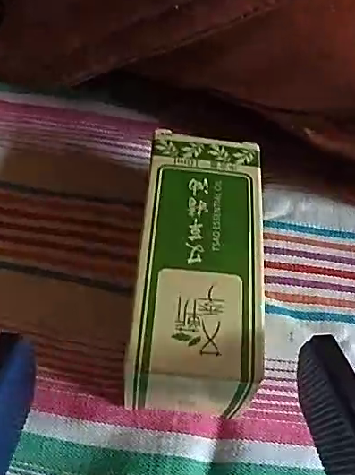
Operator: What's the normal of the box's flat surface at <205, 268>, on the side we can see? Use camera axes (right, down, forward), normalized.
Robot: [0.08, -0.55, -0.83]
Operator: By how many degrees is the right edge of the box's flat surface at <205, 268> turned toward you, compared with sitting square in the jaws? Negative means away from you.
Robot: -3
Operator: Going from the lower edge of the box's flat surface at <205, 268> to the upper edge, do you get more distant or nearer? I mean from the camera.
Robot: more distant
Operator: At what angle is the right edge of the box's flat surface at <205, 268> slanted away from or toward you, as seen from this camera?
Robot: 8 degrees away
